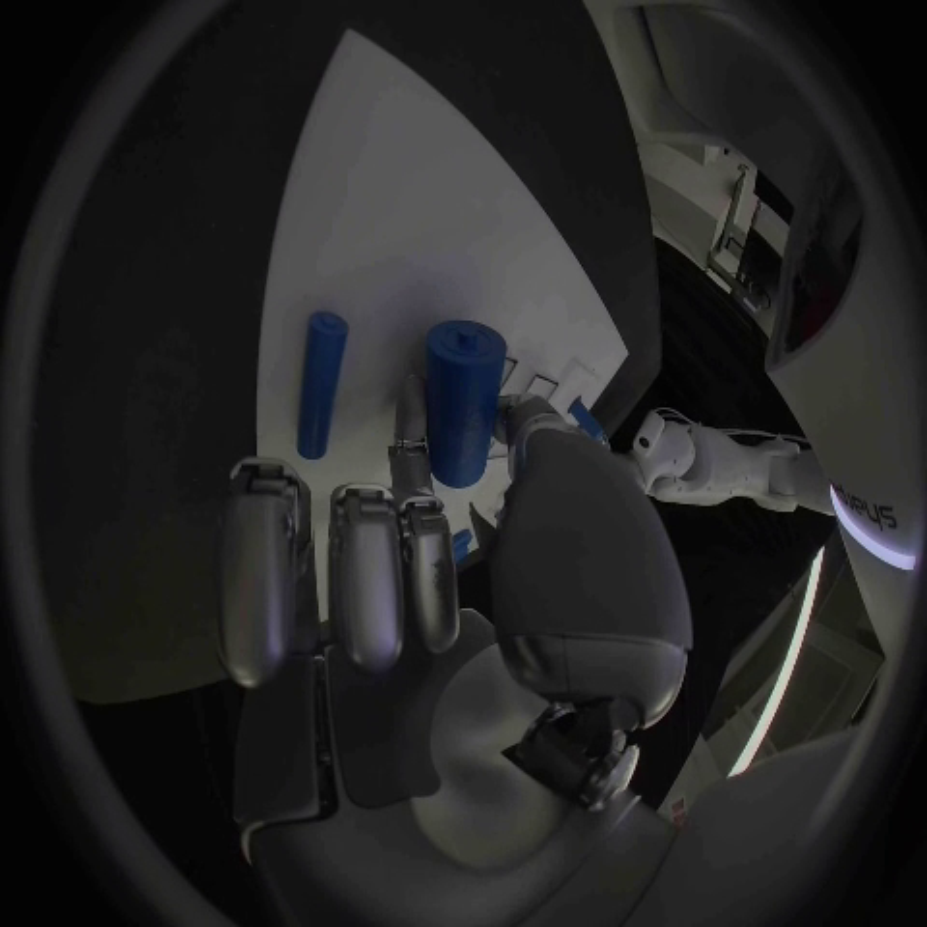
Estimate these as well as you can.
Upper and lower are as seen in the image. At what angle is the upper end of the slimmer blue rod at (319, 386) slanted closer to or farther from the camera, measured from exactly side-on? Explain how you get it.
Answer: Ends: upper (331, 312); lower (311, 459)
Axis, lower to upper (right, down, forward): [0.45, -0.70, -0.55]
Result: Closer by 34°
